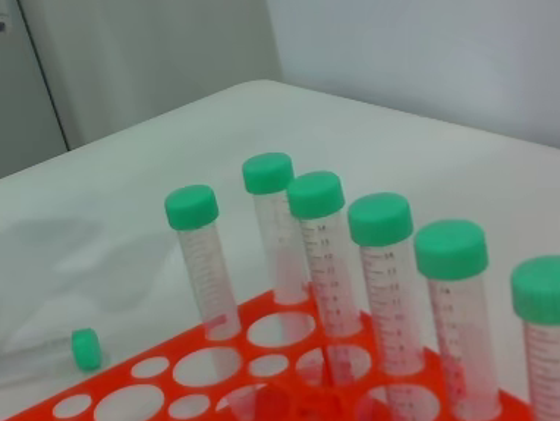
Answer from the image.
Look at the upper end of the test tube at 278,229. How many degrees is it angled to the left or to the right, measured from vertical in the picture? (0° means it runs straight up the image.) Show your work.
Ends: upper 261,154; lower 295,304
Result: 13° left
